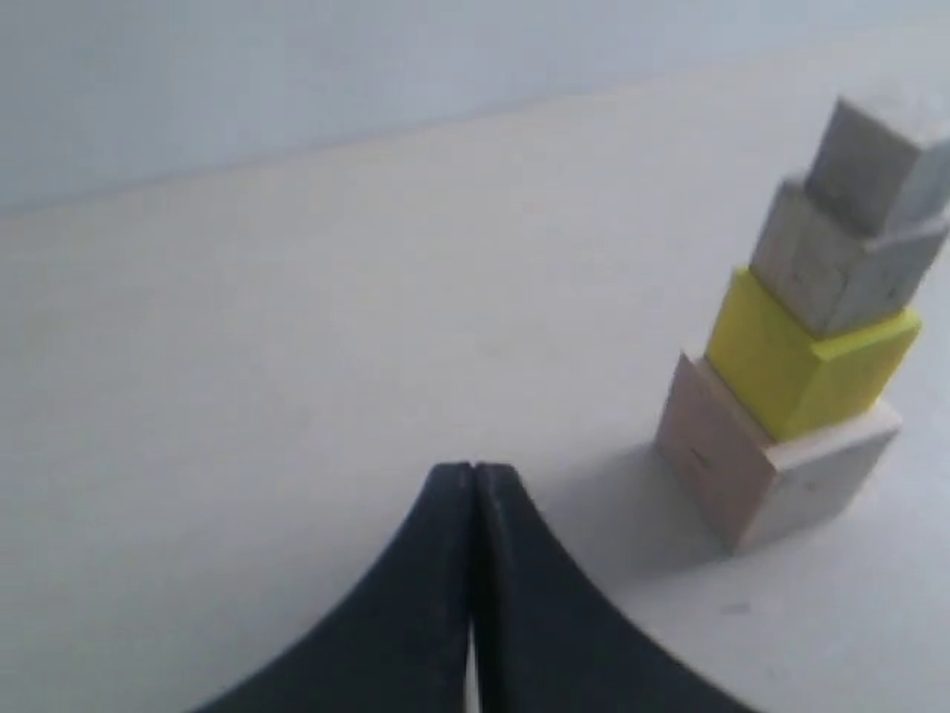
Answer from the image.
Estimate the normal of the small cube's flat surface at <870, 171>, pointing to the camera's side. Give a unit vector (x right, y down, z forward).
[-0.88, 0.39, -0.28]
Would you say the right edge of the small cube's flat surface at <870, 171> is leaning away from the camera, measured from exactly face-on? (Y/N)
N
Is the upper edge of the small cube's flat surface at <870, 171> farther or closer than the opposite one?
Closer.
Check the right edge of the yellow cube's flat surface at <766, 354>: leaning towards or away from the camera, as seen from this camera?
Towards the camera.
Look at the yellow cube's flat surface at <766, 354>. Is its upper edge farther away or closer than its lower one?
Closer.
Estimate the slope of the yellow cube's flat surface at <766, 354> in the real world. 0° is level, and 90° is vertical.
88 deg.
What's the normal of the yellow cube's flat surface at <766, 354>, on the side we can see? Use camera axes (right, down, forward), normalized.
[-0.92, 0.26, -0.31]
